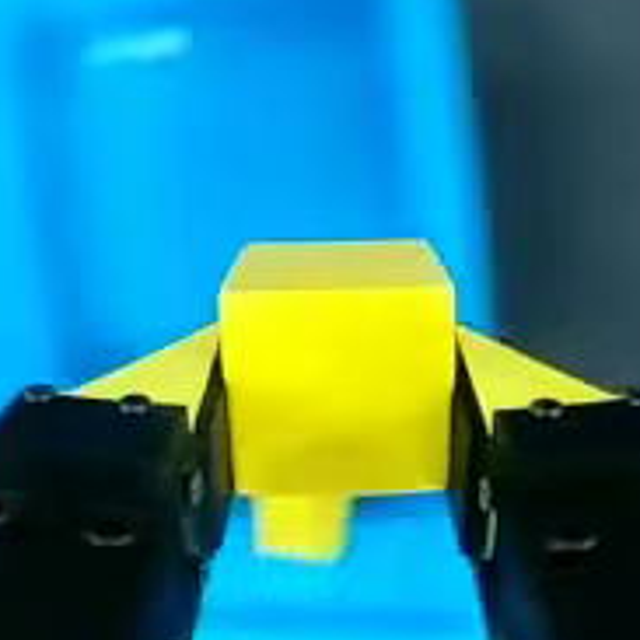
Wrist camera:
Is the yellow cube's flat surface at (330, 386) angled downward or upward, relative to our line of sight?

down

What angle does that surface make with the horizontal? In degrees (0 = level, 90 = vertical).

5 deg

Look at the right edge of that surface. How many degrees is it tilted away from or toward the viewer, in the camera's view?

3 deg toward

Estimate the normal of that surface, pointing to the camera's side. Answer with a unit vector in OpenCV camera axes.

x=-0.07, y=0.33, z=-0.94

